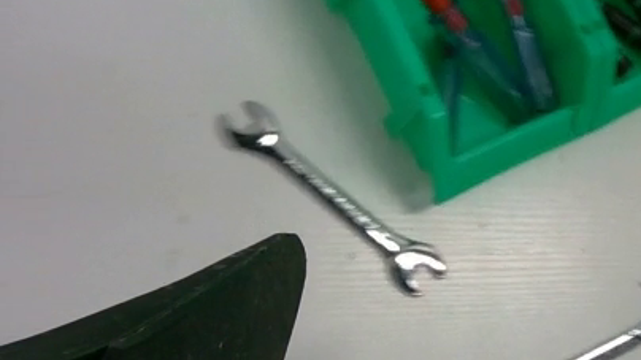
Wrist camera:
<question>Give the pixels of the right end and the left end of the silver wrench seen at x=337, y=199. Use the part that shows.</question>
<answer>x=437, y=284 and x=230, y=107</answer>
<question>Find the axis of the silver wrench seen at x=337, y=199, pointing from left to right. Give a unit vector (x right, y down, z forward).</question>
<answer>[0.75, 0.66, -0.05]</answer>
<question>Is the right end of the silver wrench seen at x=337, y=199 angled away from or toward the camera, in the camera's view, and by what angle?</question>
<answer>1° toward the camera</answer>
